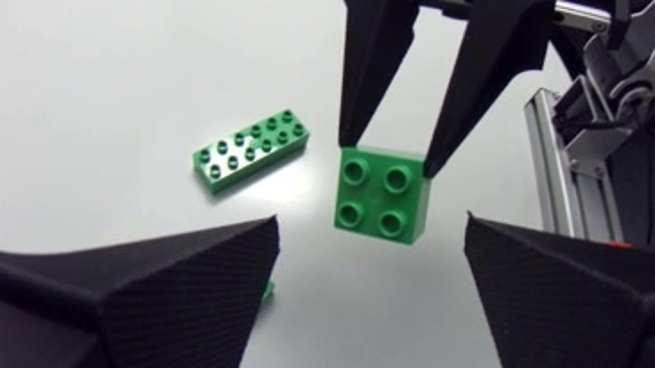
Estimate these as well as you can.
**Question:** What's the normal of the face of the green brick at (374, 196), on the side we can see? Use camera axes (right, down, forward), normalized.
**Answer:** (-0.36, 0.21, -0.91)

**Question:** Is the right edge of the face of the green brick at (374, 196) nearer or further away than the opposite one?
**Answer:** nearer

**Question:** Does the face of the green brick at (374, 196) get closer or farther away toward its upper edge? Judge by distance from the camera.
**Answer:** closer

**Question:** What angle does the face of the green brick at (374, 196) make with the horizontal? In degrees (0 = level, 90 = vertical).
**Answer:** 54 degrees

